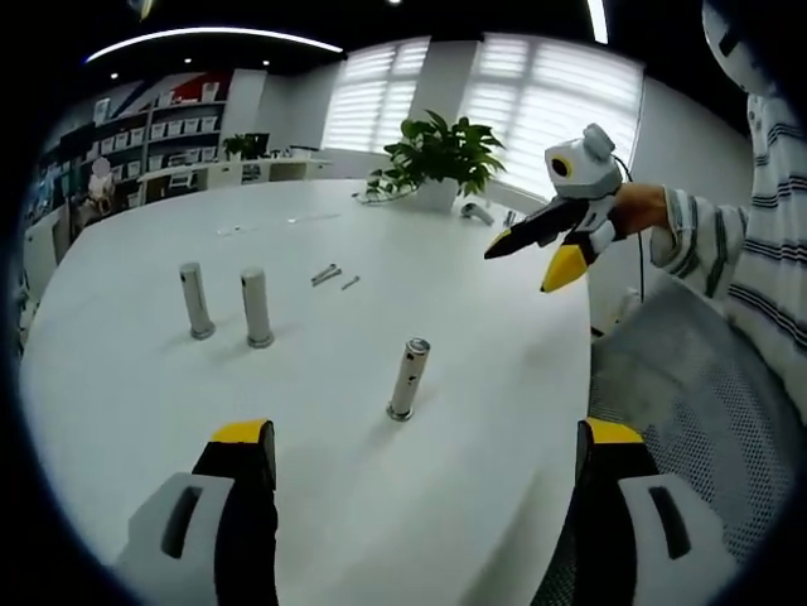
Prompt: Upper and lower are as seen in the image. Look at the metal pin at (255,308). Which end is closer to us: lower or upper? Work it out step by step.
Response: Ends: lower (261,348); upper (252,267)
Axis, upper to lower (right, down, forward): [-0.20, 0.84, 0.50]
Result: upper

